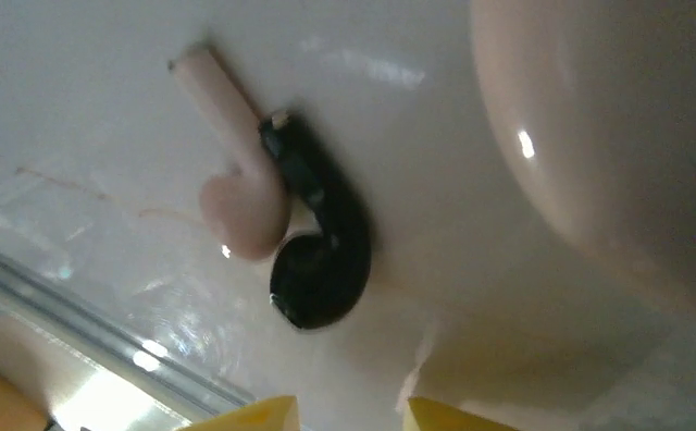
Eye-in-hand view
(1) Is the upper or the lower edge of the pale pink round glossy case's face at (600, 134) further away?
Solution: The lower edge.
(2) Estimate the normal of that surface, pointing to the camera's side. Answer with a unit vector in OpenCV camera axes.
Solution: x=-0.45, y=0.57, z=-0.69
